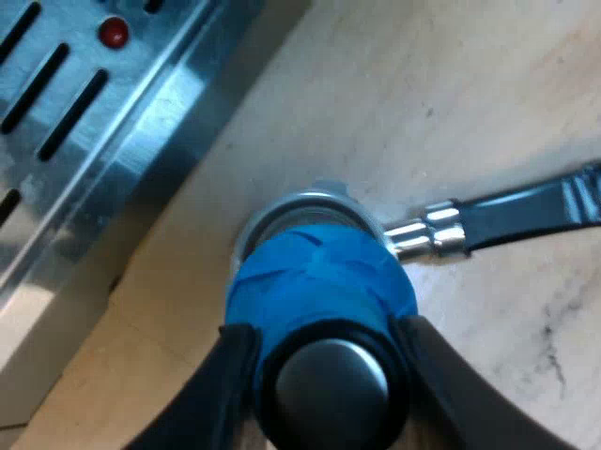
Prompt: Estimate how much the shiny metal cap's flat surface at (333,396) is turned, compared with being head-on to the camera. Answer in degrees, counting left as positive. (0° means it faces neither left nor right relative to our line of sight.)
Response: 1

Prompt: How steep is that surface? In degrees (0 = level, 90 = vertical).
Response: 7°

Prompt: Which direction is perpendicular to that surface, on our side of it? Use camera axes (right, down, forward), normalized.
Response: (-0.07, 0.00, -1.00)

